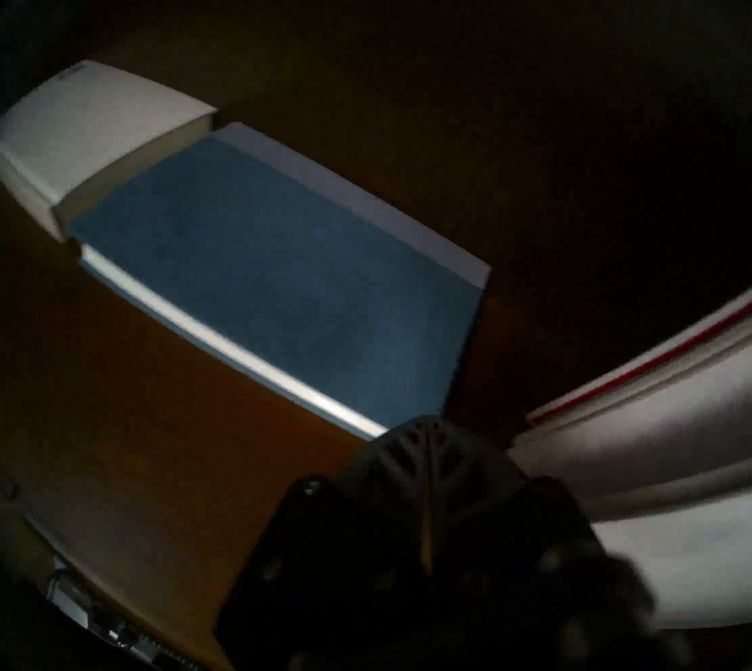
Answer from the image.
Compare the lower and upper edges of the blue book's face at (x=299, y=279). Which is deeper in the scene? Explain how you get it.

Normal (right, down, forward): x=0.25, y=-0.48, z=-0.84
Result: The upper edge

